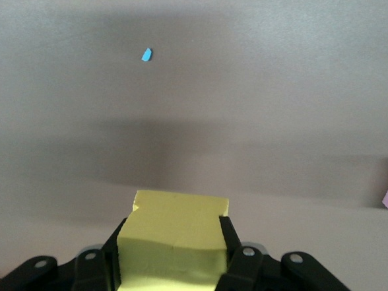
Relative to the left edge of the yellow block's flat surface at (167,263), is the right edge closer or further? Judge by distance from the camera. Closer
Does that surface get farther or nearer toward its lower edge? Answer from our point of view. Farther
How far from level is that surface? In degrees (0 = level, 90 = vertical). 11°
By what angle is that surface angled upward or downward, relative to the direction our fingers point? 5° downward
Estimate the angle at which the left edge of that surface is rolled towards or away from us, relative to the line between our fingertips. 5° away from us
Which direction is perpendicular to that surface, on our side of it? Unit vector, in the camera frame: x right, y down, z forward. [-0.08, 0.24, -0.97]
